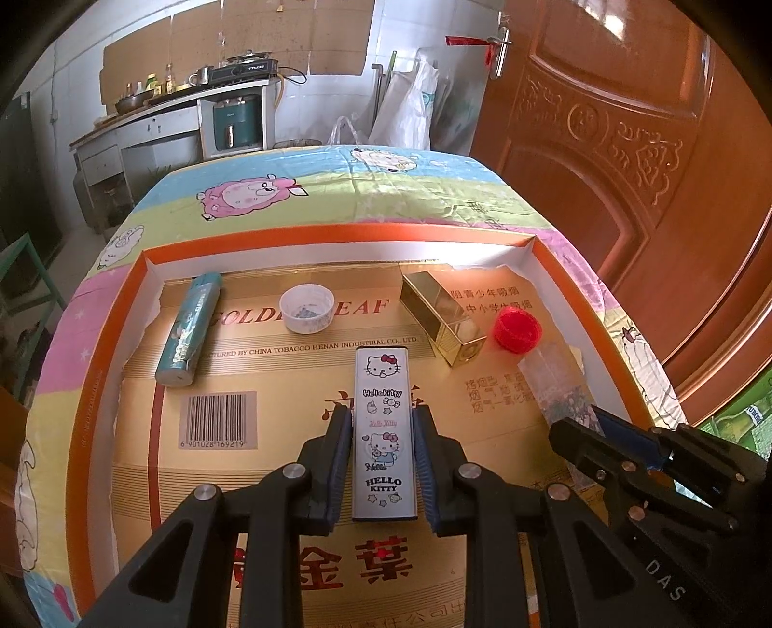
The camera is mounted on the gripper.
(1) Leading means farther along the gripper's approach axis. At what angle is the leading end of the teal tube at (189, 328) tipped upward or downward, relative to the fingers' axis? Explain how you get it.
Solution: Ends: upper (213, 270); lower (171, 388)
Axis, lower to upper (right, down, forward): [-0.16, -0.69, 0.70]
Fingers: [-0.02, -0.19, 0.98]
Result: Upward by 34 degrees
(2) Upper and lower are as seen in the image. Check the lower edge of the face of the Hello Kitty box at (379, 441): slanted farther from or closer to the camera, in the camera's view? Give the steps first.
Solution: Normal (right, down, forward): [0.09, -0.63, -0.77]
Result: Closer to the camera
